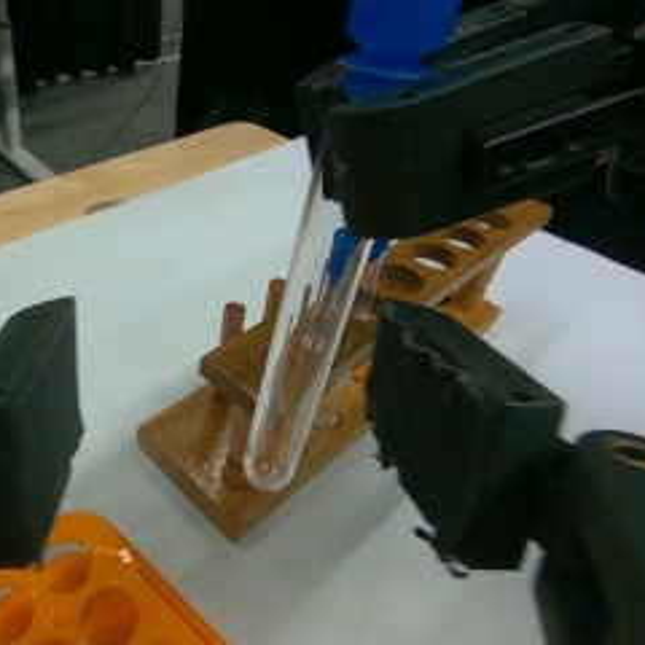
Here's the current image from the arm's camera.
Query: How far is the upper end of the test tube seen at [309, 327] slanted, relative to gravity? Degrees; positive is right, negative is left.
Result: -4
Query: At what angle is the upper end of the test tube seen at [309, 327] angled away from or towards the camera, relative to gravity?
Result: Away by 9°
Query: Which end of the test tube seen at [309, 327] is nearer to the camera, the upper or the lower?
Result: Upper
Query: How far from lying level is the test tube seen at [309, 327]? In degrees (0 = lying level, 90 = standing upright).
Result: 81°
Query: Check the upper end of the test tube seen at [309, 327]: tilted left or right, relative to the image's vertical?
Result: Right
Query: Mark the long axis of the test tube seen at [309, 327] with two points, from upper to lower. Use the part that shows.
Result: [346, 158] and [272, 492]
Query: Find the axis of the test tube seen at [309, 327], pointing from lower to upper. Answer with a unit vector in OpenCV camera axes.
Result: (0.19, -0.85, -0.49)
